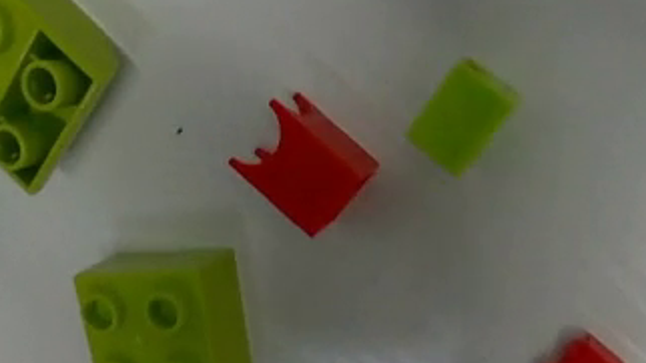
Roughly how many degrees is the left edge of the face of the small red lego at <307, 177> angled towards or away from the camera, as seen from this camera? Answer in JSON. {"direction": "away", "degrees": 14}
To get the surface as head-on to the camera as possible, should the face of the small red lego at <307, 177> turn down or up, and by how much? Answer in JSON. {"turn": "up", "degrees": 5}
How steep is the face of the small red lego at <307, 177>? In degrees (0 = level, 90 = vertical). 6°.
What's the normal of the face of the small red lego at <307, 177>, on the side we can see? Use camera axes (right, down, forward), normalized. (-0.23, 0.09, -0.97)
